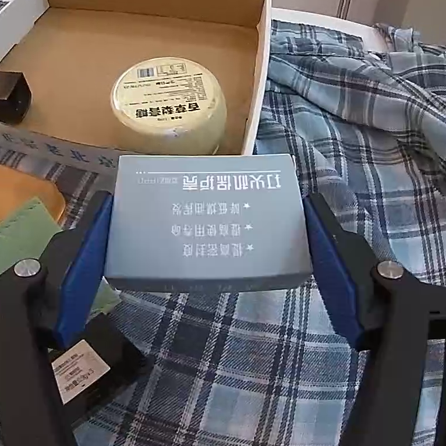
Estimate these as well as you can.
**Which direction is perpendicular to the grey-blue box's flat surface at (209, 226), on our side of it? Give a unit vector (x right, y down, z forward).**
x=0.08, y=-0.42, z=-0.90

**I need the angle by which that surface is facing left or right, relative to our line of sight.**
3° right

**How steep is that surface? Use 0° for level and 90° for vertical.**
3°

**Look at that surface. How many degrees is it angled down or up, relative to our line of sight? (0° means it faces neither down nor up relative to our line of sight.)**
24° up

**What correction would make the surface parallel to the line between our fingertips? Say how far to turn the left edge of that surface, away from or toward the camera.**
turn it 2° away from the camera

